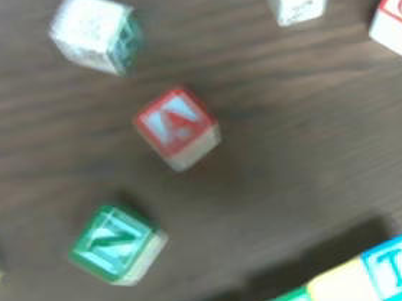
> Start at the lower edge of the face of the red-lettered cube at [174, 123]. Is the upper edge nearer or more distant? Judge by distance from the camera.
More distant.
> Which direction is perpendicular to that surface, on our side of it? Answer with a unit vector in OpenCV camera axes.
[-0.11, -0.27, -0.96]
